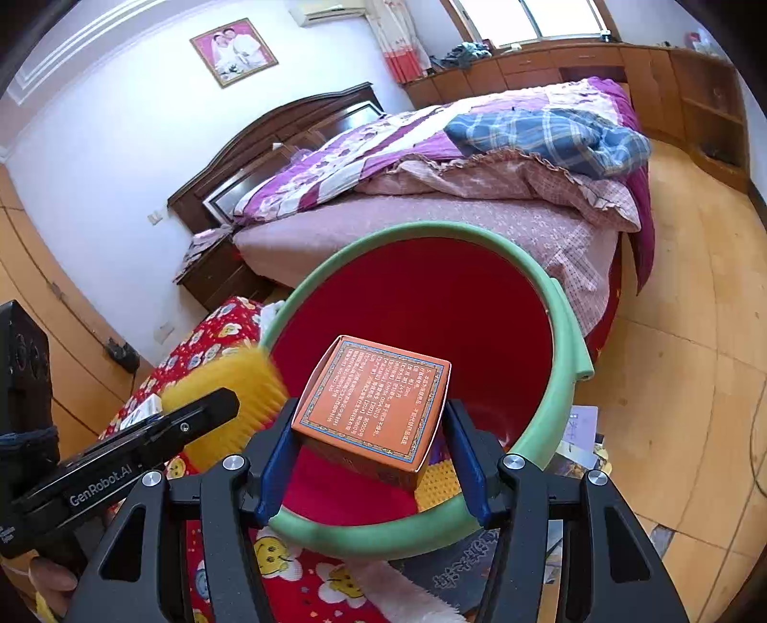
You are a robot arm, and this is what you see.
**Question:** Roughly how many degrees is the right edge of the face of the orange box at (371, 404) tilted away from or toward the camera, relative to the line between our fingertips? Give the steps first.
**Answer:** Normal (right, down, forward): (-0.10, -0.67, -0.74)
Line between the fingertips: (1.00, 0.00, 0.02)
Result: toward by 7°

